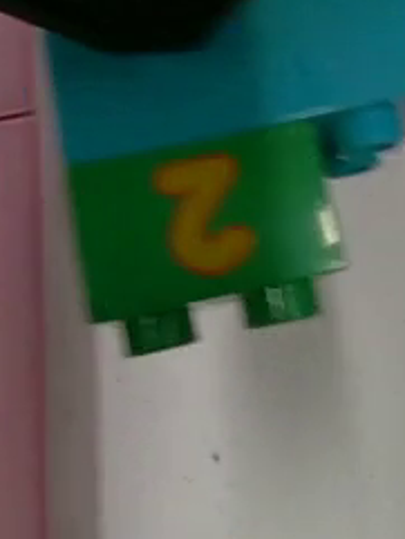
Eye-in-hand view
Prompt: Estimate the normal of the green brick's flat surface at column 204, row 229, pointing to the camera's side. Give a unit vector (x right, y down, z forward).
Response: (-0.01, 0.02, -1.00)

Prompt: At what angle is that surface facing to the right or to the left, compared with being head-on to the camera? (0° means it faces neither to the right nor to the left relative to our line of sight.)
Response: 0°

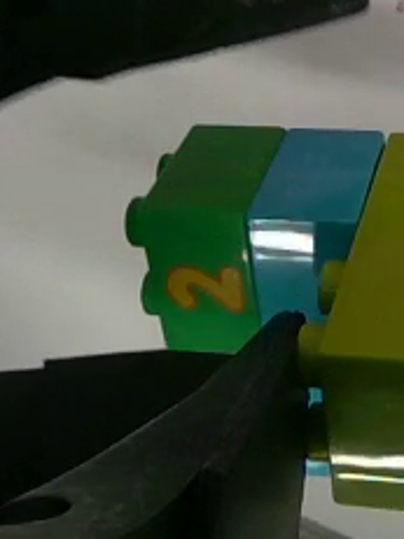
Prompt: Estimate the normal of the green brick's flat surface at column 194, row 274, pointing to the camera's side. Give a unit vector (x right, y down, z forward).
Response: (-0.37, 0.55, -0.75)

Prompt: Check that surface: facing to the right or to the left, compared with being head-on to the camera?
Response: left

